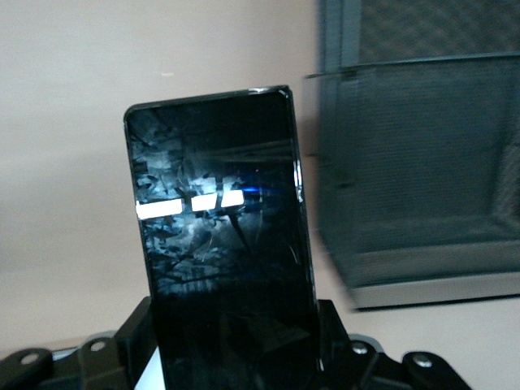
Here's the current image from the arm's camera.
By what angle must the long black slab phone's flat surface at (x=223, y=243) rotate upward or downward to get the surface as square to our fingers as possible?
turn it 1 degree down
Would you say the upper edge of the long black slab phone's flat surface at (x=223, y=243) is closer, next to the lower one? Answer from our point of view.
yes
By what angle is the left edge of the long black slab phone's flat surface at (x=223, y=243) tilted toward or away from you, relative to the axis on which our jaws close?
3 degrees away
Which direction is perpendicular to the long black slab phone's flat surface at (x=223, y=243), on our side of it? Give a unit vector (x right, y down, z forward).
[-0.04, 0.10, -0.99]
